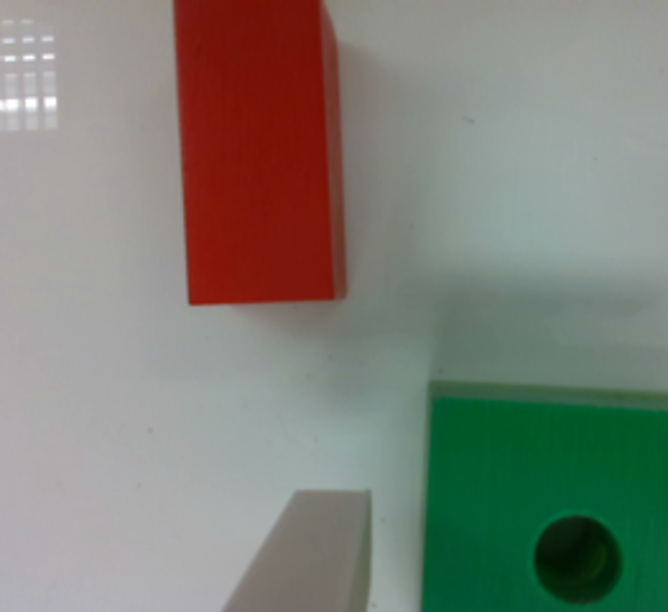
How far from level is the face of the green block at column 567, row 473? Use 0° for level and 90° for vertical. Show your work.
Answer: Normal (right, down, forward): (-0.13, 0.04, -0.99)
Up: (-0.10, 0.04, -0.99)
Result: 2°
